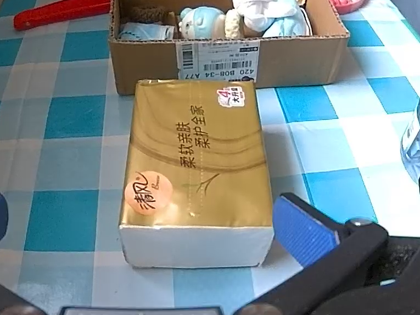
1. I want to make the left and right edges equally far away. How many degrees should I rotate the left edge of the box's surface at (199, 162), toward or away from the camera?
Turn it away from the camera by 2 deg
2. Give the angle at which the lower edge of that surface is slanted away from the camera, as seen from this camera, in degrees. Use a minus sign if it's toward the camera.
-37
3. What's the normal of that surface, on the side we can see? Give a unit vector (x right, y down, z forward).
x=0.05, y=-0.61, z=-0.79
